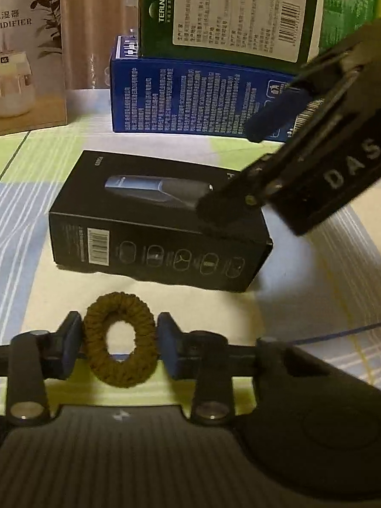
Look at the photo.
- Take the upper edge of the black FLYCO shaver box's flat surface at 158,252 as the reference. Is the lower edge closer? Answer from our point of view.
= No.
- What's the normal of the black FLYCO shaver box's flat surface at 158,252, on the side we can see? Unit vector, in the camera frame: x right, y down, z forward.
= [0.00, 0.65, -0.76]
